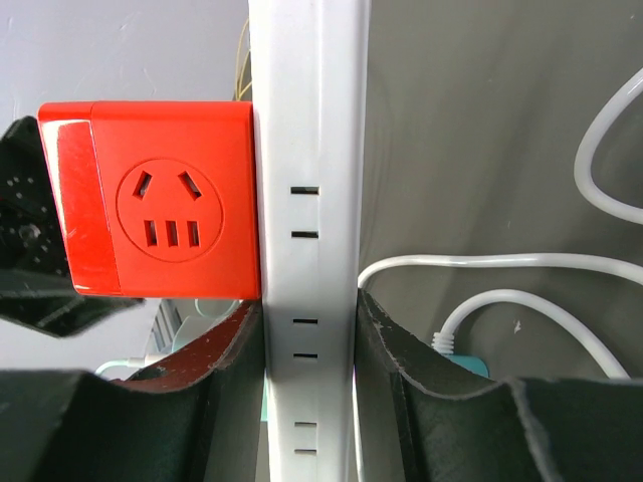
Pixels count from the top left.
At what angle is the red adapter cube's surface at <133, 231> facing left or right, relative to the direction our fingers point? 1° left
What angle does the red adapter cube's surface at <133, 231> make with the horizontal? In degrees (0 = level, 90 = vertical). 61°
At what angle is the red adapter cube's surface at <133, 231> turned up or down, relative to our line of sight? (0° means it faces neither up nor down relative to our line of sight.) 21° down
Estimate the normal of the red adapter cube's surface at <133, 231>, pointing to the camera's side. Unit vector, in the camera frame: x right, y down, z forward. x=0.00, y=0.34, z=-0.94
